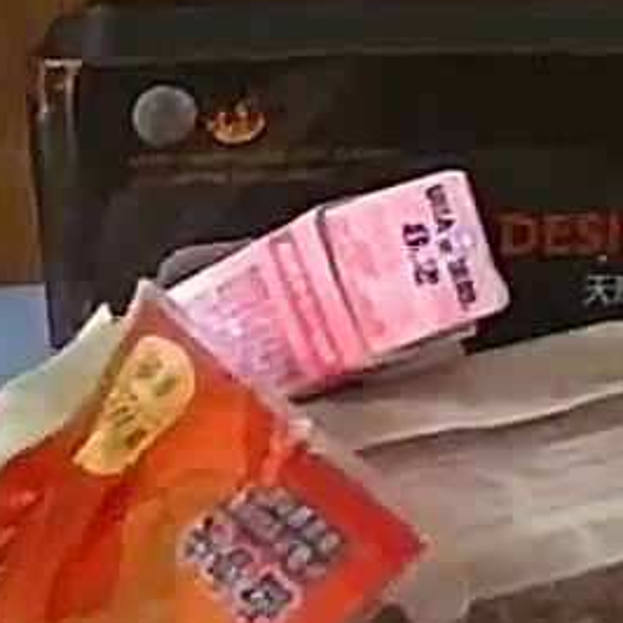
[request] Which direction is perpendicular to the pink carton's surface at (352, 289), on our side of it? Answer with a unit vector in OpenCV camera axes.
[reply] [-0.17, -0.19, -0.97]
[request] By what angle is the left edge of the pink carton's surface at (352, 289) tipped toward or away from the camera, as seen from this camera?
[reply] 9 deg away
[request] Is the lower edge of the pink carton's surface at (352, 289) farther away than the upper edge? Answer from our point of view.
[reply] nope
